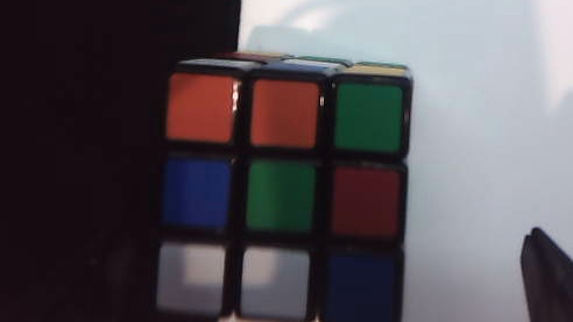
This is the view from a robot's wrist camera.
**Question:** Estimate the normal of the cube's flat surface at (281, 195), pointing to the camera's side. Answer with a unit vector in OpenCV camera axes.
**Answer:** x=-0.20, y=0.20, z=-0.96

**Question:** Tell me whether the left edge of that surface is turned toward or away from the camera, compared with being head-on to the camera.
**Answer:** away from the camera

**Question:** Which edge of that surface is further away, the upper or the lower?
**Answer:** the lower edge

